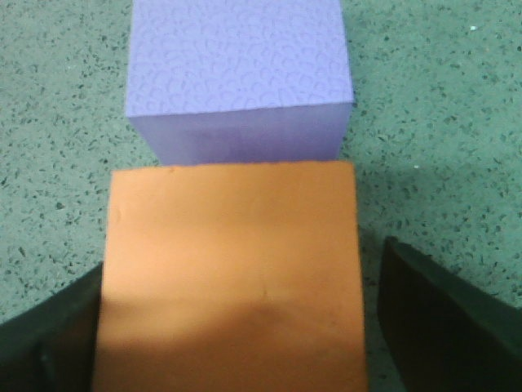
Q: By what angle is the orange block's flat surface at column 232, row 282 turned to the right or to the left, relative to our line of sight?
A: 7° to the left.
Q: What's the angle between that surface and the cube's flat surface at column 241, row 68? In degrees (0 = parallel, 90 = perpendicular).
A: 3°.
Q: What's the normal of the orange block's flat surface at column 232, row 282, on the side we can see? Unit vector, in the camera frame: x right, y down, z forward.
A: [-0.05, -0.33, -0.94]
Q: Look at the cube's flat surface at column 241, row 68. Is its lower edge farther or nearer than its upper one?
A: Nearer.
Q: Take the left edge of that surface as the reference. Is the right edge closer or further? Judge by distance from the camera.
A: Closer.
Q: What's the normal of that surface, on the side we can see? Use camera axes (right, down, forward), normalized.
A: [-0.08, -0.29, -0.95]
